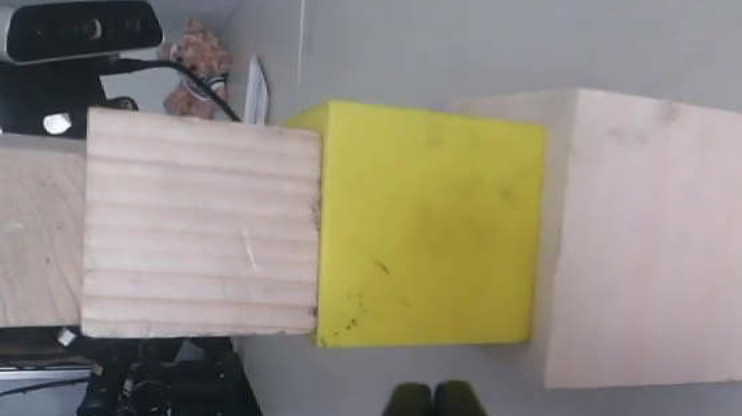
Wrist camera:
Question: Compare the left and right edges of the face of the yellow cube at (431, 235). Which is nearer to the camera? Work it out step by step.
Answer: Normal (right, down, forward): (0.29, 0.12, -0.95)
Result: left

